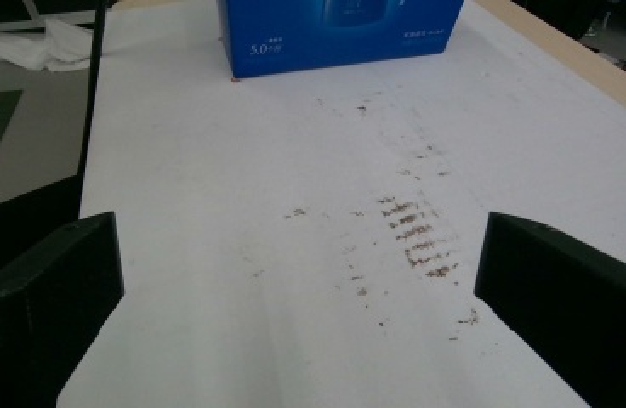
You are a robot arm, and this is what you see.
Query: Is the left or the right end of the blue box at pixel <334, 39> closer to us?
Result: the left end
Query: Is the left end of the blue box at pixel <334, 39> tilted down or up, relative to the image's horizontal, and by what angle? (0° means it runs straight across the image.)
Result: down by 4°
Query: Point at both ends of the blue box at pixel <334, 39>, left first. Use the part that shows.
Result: <222, 47> and <458, 31>
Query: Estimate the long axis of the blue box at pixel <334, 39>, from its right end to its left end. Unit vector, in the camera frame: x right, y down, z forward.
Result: x=-0.95, y=0.13, z=-0.27
